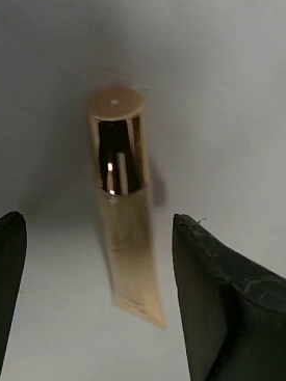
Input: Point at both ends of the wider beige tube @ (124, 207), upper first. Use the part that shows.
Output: (113, 87) and (136, 331)
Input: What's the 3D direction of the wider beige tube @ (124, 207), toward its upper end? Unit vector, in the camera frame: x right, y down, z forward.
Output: (-0.03, -0.70, -0.72)
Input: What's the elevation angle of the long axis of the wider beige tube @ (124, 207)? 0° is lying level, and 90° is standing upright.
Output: 0 degrees
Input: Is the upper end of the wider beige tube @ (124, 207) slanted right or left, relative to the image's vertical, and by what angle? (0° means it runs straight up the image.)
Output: 5 degrees left
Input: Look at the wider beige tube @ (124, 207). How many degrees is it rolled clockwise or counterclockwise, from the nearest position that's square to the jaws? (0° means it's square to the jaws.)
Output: 5 degrees counterclockwise
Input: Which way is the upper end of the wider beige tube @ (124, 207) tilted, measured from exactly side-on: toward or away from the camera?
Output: Toward the camera
